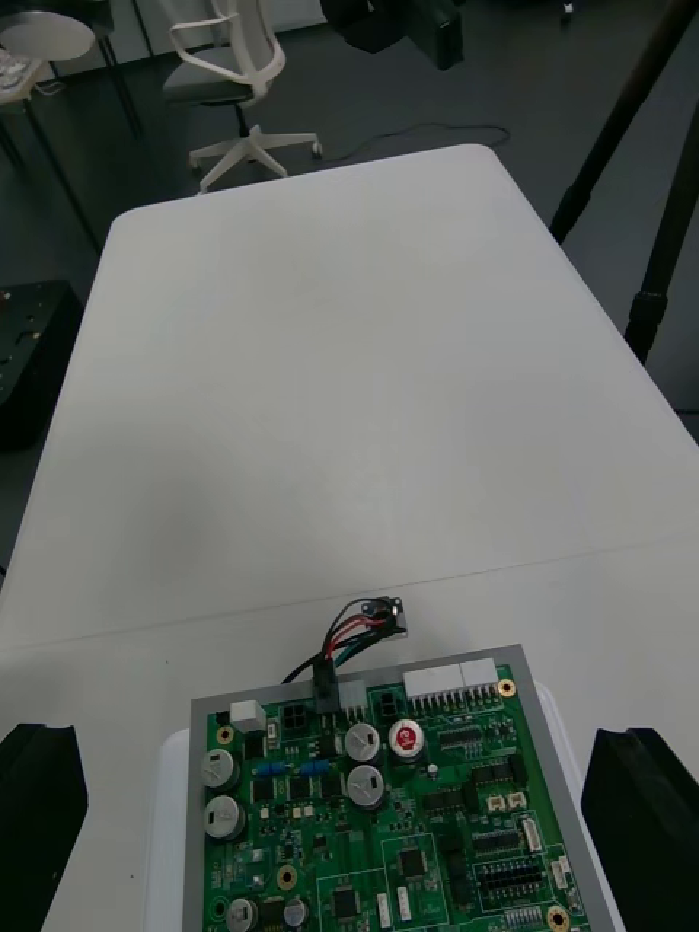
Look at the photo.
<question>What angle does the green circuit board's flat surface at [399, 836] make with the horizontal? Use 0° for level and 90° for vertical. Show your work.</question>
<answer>Normal (right, down, forward): x=-0.11, y=-0.60, z=-0.79
Up: x=-0.13, y=-0.63, z=-0.76
Result: 3°.</answer>
